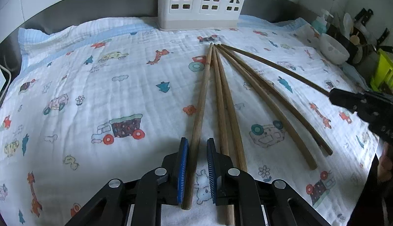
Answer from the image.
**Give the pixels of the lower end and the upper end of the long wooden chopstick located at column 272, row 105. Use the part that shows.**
column 316, row 168 and column 219, row 47

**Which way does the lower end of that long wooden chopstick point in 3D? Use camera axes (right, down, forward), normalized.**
(0.41, 0.76, -0.51)

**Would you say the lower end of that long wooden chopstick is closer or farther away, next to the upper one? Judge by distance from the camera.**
closer

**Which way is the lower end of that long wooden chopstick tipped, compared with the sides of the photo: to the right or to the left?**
right

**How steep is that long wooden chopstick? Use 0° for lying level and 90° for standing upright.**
0°

